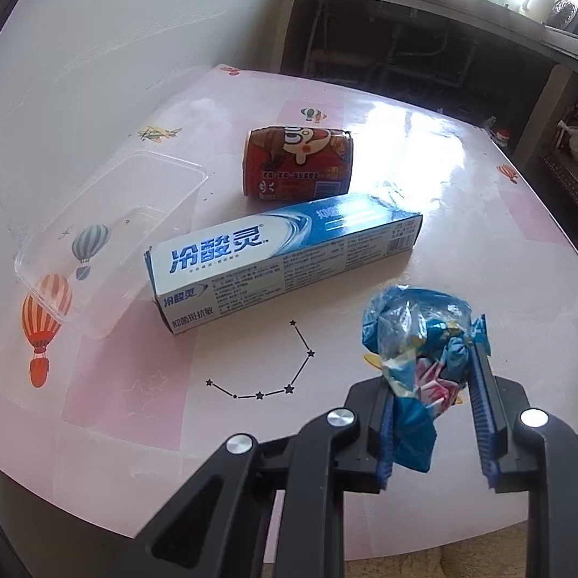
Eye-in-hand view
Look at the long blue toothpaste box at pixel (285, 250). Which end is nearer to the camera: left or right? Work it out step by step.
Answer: Ends: right (421, 212); left (154, 295)
Axis, left to right (right, down, forward): x=0.91, y=-0.32, z=0.25
Result: left
